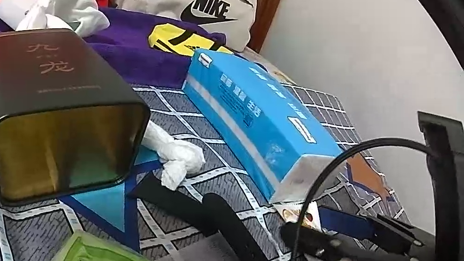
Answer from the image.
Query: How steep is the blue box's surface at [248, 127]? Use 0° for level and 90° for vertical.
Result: 87 degrees.
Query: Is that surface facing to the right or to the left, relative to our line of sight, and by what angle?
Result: 45 degrees left.
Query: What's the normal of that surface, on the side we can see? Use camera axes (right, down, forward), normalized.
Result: x=-0.75, y=-0.01, z=-0.67
